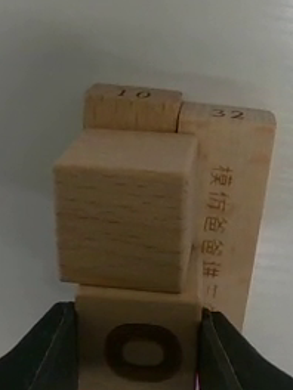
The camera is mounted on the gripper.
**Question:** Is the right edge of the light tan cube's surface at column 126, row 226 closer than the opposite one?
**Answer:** yes

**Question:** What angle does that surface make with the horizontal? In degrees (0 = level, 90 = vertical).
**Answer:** 1 degree

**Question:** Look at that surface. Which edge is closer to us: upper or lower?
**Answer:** upper

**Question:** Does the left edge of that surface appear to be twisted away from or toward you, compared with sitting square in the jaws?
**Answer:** away

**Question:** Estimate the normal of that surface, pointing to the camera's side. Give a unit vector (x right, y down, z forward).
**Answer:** [-0.15, 0.36, -0.92]

